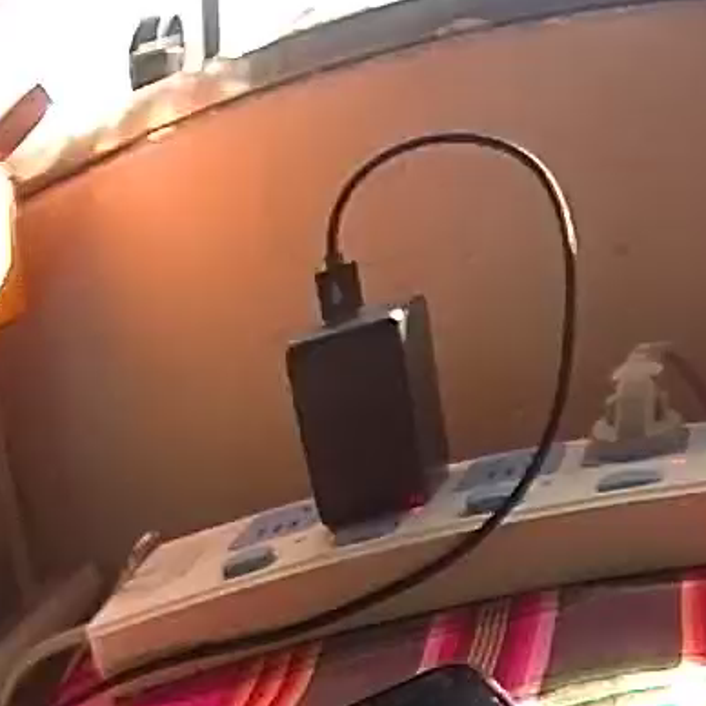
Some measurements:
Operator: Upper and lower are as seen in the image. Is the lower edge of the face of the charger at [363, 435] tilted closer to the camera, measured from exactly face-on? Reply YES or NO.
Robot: NO
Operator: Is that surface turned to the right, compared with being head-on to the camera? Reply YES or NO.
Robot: NO
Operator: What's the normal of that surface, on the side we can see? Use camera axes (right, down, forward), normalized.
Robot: x=-0.17, y=0.22, z=-0.96
